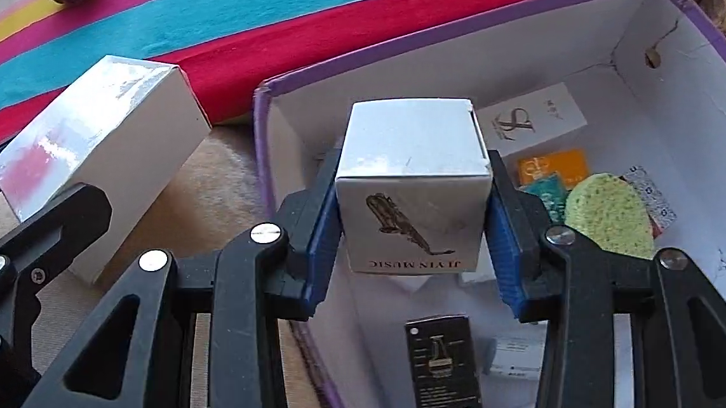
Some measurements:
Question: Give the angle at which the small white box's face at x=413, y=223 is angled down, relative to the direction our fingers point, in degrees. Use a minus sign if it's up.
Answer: 6

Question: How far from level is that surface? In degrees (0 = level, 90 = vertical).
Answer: 58°

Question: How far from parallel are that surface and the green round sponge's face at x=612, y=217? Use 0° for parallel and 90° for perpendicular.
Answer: 58°

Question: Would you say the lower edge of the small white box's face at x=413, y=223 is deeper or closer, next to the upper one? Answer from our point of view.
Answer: deeper

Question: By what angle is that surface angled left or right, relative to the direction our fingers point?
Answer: 0°

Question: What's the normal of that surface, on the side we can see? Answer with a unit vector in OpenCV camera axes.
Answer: x=-0.11, y=0.67, z=-0.73

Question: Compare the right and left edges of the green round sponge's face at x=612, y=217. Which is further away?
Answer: right

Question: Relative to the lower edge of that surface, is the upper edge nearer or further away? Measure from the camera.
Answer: further away

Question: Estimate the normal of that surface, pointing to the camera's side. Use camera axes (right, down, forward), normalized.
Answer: x=0.24, y=-0.21, z=-0.95

